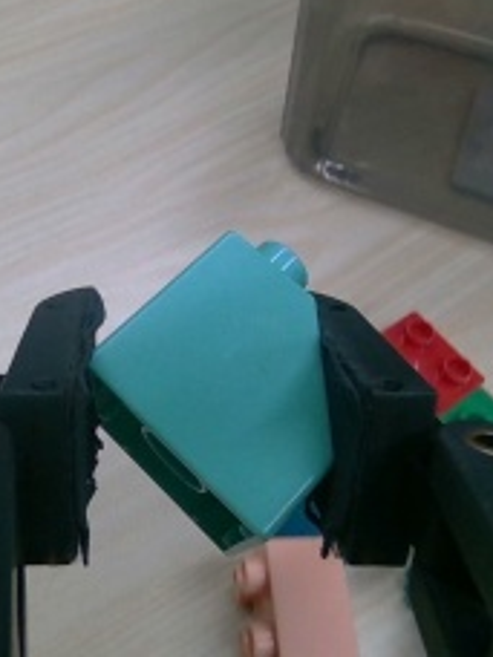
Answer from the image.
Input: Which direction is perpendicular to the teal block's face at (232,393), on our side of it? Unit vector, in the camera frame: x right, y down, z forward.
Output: (0.17, -0.42, -0.89)
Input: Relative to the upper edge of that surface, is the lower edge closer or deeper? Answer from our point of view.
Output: closer
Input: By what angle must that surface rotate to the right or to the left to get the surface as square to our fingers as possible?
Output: turn it left by 1°
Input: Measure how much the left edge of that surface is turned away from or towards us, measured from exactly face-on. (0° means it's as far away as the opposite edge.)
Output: towards by 9°
